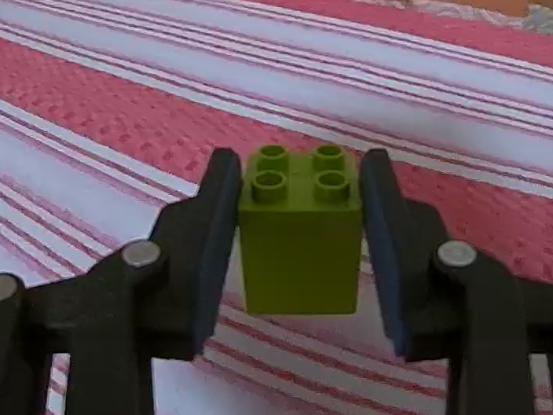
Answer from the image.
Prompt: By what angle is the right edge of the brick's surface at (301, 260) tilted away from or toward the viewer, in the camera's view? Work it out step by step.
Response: Normal (right, down, forward): x=-0.06, y=0.68, z=-0.73
Result: toward the viewer by 2°

